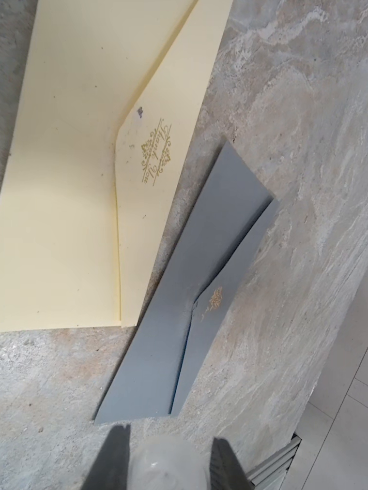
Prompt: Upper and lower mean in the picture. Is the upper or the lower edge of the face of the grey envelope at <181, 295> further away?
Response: lower

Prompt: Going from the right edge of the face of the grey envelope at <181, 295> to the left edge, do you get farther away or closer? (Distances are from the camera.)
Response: closer

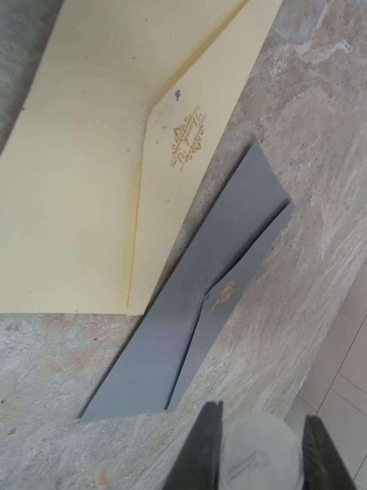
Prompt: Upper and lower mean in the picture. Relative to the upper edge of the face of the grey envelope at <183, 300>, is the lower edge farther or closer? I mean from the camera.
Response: farther

